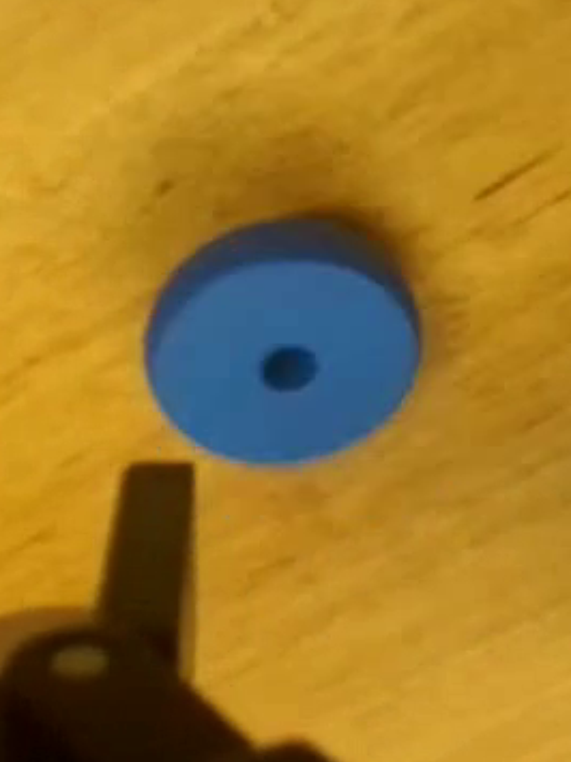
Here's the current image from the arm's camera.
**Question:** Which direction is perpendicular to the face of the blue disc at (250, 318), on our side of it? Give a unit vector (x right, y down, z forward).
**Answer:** x=0.01, y=0.50, z=-0.86

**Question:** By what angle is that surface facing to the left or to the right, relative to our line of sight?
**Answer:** 0°

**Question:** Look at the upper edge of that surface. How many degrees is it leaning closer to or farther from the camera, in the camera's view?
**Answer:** 28° closer

